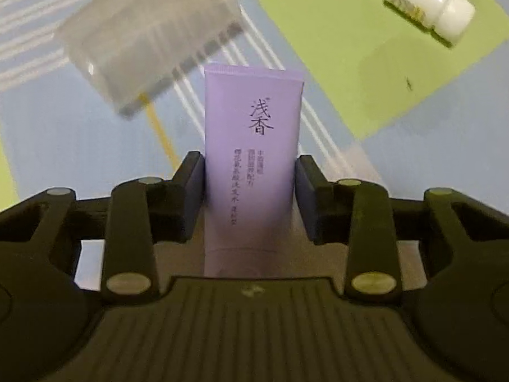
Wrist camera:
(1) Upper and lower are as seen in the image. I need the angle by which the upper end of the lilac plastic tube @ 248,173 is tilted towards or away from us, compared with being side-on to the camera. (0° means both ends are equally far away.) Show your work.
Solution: Ends: upper 256,67; lower 240,278
Axis, lower to upper (right, down, forward): [0.07, -0.95, -0.32]
Result: towards us by 17°
